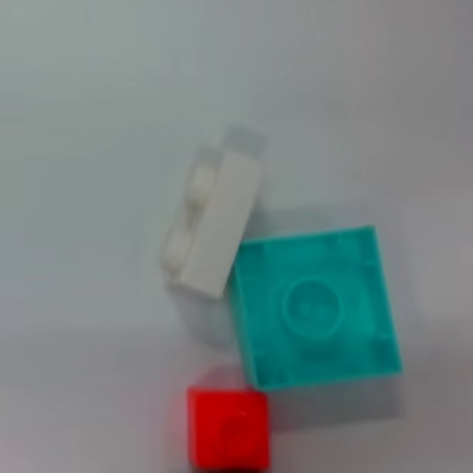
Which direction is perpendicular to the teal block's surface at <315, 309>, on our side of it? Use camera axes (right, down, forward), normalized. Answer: [0.21, -0.08, -0.97]
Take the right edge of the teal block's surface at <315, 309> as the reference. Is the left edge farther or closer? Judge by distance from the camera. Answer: Closer.
